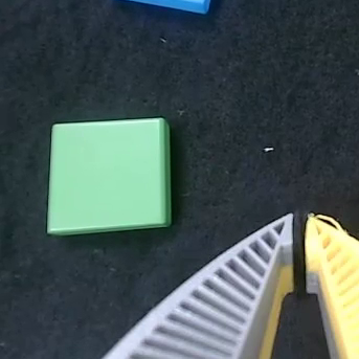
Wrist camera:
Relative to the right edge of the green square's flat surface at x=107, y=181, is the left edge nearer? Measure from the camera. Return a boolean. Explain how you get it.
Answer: Normal (right, down, forward): (-0.23, -0.19, -0.95)
Result: false
